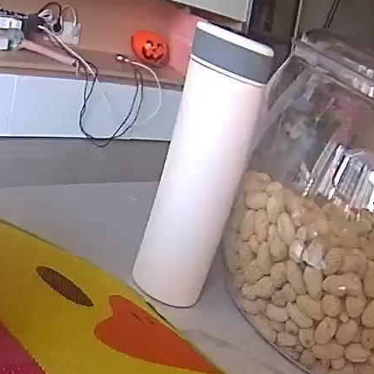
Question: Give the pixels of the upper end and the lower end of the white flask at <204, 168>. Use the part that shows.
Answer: <233, 30> and <162, 303>

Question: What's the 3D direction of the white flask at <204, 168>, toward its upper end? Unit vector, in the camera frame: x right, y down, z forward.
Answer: [0.30, -0.91, -0.30]

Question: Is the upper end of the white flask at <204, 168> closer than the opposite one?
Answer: yes

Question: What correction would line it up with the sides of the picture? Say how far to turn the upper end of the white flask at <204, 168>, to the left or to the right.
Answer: turn it 15 degrees left

